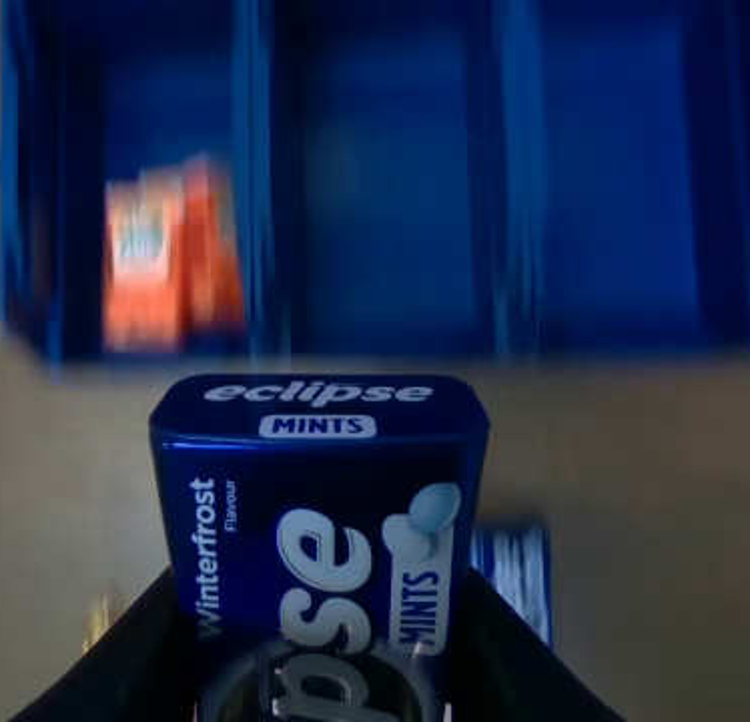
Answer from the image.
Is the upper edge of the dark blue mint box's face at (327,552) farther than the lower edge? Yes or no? No
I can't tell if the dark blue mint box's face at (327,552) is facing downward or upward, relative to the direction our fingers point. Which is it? Up
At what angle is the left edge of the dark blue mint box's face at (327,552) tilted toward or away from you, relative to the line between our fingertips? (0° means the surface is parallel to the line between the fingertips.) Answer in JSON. {"direction": "toward", "degrees": 2}
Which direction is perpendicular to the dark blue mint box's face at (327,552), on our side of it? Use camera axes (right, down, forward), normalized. (0.01, 0.30, -0.95)
